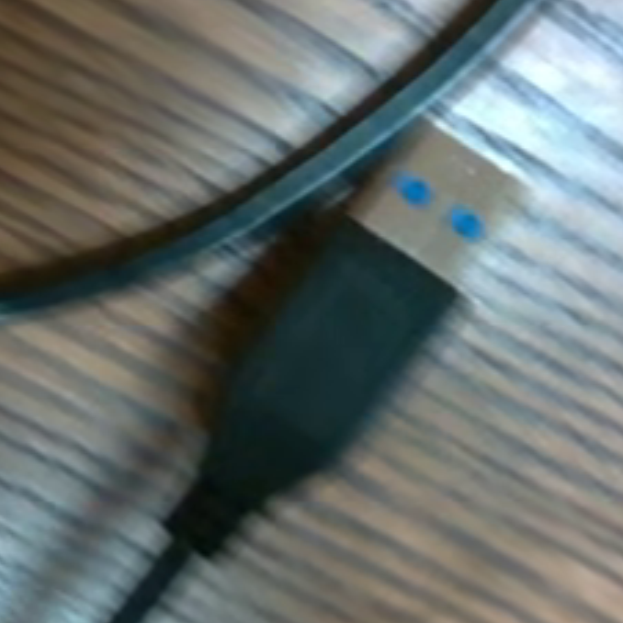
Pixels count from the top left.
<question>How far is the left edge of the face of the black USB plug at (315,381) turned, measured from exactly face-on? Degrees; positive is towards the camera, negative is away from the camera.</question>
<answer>8</answer>
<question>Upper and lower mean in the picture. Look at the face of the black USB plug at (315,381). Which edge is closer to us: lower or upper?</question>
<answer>upper</answer>
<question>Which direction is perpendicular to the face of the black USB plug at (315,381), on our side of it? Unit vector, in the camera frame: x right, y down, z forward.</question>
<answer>x=0.12, y=0.17, z=-0.98</answer>
